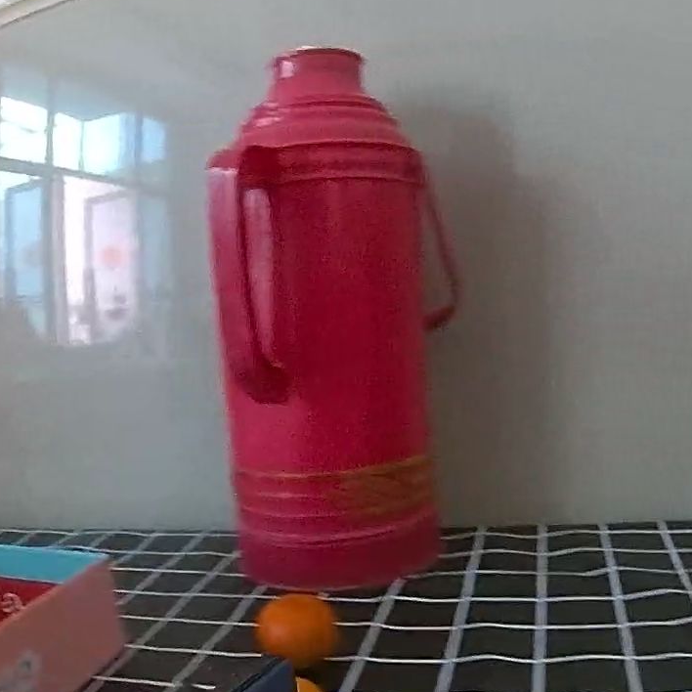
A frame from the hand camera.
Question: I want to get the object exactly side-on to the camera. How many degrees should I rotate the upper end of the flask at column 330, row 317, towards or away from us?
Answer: Turn it 2 degrees away from us.

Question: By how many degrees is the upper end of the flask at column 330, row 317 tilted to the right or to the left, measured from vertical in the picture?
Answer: 3 degrees left.

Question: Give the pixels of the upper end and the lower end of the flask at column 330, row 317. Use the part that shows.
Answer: column 326, row 46 and column 351, row 590

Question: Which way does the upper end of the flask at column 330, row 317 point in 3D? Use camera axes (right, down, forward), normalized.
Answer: (-0.06, -1.00, -0.07)

